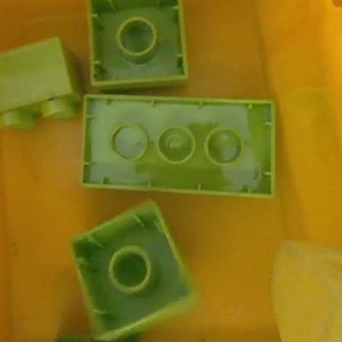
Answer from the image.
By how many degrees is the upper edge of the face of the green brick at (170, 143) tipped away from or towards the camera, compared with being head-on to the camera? 6° towards the camera
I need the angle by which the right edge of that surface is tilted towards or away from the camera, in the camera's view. 2° away from the camera
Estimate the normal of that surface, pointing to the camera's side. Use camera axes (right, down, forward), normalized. (0.03, 0.15, -0.99)
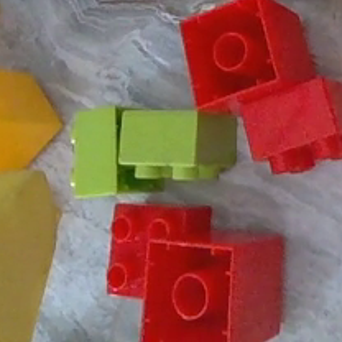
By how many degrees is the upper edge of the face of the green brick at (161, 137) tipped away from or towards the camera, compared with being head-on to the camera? 4° away from the camera
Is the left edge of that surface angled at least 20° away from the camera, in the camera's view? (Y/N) Y
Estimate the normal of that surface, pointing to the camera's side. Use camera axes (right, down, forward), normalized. (-0.53, -0.01, -0.85)
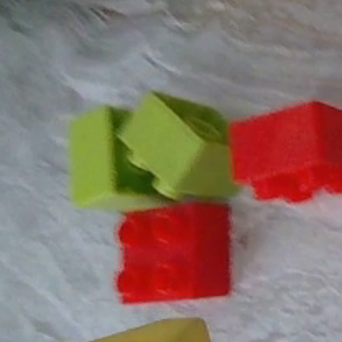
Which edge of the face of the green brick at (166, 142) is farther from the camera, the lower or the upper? The upper edge
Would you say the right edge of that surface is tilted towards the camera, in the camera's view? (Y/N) Y
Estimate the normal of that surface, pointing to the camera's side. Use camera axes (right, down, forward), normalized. (-0.68, -0.11, -0.72)
